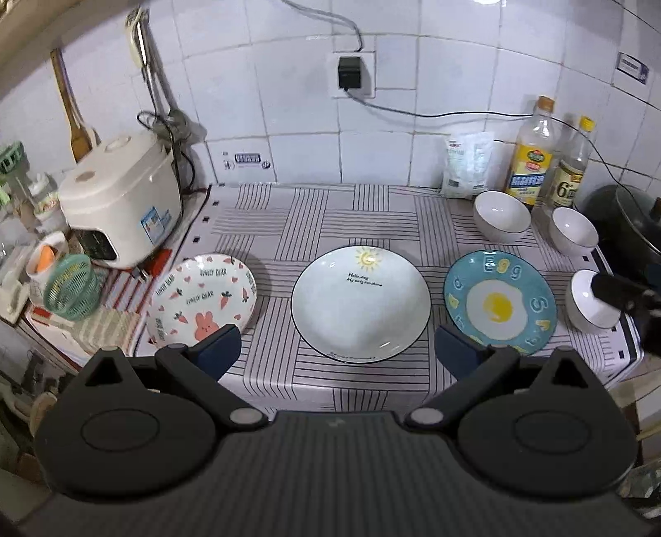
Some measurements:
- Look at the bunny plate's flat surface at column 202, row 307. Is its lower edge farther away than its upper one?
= no
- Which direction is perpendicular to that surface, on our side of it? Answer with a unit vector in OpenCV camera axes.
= x=-0.05, y=-0.62, z=-0.78
